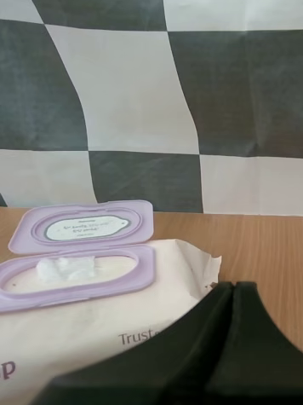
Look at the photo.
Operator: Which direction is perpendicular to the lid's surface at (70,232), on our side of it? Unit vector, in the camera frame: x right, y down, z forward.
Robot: (-0.03, -0.84, -0.54)
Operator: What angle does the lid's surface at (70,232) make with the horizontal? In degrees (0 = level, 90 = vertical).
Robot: 9°
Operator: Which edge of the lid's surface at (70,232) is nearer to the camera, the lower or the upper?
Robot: lower
